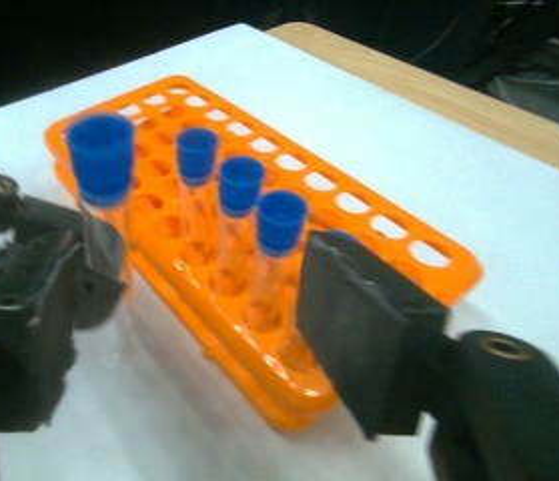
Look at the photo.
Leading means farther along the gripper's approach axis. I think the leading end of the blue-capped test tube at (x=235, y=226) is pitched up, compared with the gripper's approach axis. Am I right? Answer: no
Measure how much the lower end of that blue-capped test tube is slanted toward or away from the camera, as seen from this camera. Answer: 52 degrees away
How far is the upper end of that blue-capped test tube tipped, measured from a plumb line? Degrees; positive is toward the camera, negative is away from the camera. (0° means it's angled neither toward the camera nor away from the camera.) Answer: 4
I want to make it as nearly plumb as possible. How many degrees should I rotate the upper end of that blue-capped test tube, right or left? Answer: turn it 2 degrees right
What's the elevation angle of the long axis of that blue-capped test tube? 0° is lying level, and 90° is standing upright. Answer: 85 degrees
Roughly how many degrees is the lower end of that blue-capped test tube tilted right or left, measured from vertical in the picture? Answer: 5 degrees left
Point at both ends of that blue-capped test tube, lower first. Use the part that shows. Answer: (x=229, y=295) and (x=240, y=157)
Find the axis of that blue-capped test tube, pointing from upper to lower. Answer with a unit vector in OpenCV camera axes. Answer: x=-0.13, y=0.61, z=0.78
